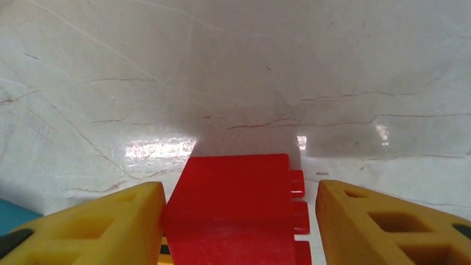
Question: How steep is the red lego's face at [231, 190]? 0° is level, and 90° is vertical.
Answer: 89°

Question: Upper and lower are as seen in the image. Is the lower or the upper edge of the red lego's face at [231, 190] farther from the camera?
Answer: Upper

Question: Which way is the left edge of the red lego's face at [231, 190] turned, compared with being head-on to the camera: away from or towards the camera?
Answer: Away

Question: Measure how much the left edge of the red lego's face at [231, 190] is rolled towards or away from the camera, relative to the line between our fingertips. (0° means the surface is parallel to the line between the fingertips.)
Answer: 6° away

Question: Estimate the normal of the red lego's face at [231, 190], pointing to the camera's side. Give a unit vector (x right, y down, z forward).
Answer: x=-0.11, y=-0.86, z=-0.49

